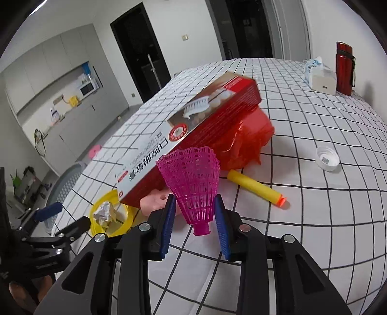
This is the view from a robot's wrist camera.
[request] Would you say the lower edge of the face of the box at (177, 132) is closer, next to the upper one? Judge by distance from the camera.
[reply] yes
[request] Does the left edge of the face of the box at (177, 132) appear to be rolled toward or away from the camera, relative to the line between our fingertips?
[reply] away
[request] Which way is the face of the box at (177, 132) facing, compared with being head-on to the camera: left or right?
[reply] left
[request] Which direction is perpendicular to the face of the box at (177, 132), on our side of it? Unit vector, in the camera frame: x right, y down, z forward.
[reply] [-0.50, -0.48, -0.72]
